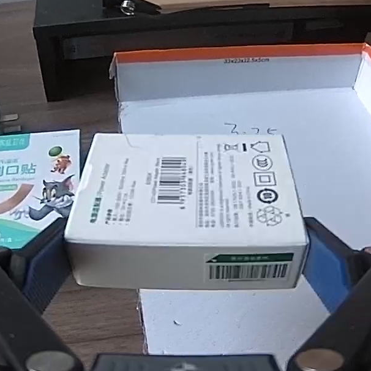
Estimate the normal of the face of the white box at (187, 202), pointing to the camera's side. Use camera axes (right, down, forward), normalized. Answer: x=-0.01, y=-0.71, z=-0.70
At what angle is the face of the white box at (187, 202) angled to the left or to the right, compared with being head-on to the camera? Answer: To the left by 1°.
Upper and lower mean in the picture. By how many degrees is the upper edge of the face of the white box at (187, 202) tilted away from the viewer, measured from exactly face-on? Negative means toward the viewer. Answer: 43
